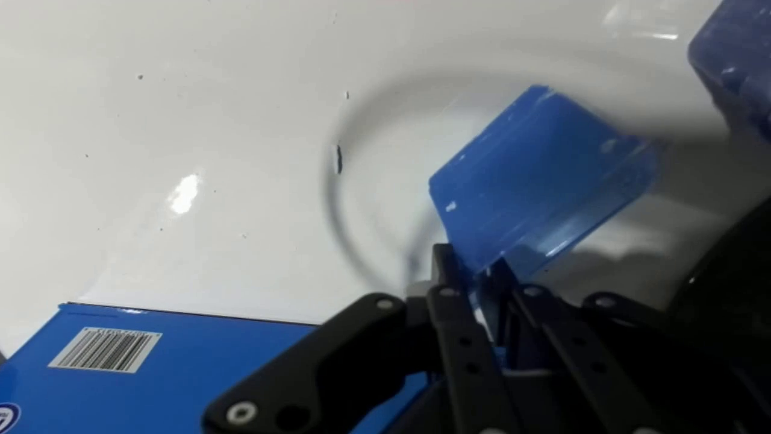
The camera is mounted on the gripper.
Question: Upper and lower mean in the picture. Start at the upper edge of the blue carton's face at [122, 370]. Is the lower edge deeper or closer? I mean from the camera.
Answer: Closer

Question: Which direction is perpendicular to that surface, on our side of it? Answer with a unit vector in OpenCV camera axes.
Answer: x=0.09, y=-0.89, z=-0.44

